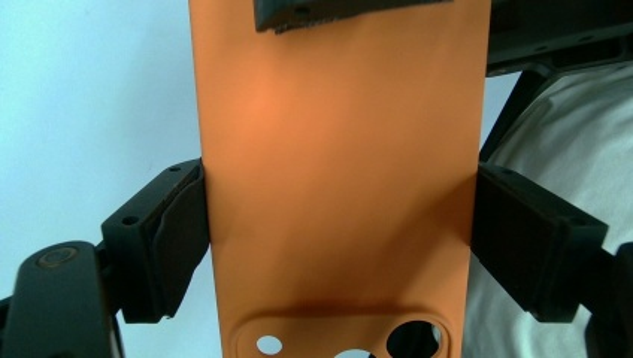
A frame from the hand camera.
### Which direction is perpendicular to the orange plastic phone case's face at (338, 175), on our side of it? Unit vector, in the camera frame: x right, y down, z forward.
x=0.01, y=0.20, z=-0.98

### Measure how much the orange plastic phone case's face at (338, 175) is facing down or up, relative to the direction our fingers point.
6 degrees up

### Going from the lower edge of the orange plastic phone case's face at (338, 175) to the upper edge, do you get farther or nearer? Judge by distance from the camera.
nearer

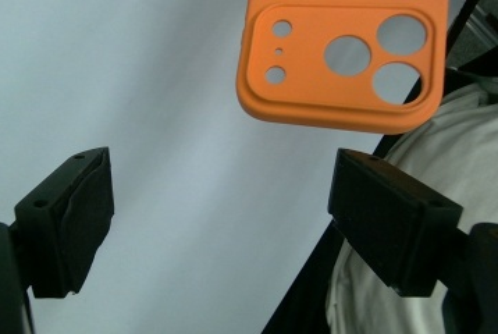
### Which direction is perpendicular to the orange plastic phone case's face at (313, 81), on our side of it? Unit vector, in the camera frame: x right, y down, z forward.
x=-0.03, y=-0.14, z=-0.99

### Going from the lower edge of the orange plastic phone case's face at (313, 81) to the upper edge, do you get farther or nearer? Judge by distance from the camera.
farther

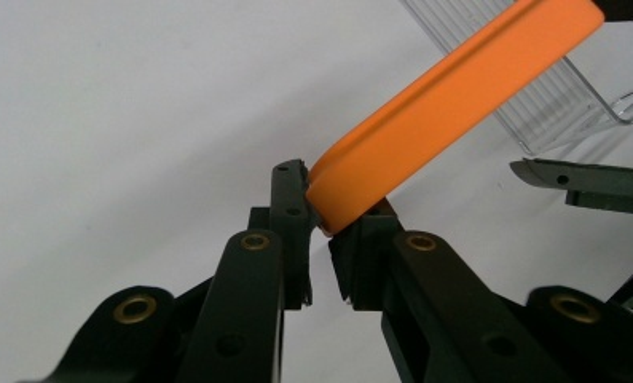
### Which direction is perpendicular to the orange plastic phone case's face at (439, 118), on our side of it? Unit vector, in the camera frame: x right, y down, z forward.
x=-0.04, y=0.14, z=-0.99

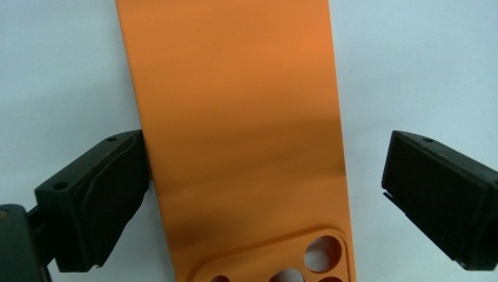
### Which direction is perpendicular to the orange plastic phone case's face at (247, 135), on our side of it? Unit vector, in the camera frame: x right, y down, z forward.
x=0.22, y=0.11, z=-0.97

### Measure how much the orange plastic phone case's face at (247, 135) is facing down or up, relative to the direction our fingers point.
11 degrees up

